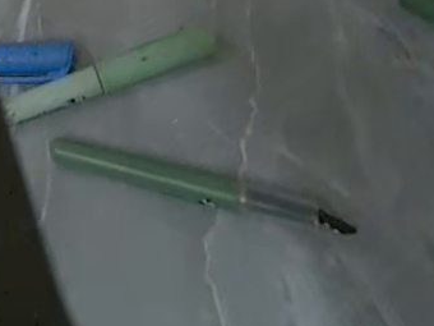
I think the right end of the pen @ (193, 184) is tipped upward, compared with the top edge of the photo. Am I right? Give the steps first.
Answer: Ends: right (355, 224); left (50, 149)
Result: no
